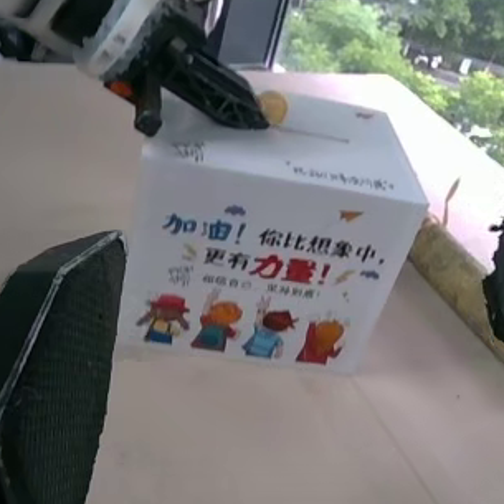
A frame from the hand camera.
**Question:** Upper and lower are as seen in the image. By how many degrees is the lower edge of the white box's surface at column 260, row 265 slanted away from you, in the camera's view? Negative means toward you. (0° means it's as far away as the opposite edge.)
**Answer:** 34

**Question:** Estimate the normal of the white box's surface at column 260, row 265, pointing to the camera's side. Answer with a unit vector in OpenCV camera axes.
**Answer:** (0.04, 0.54, -0.84)

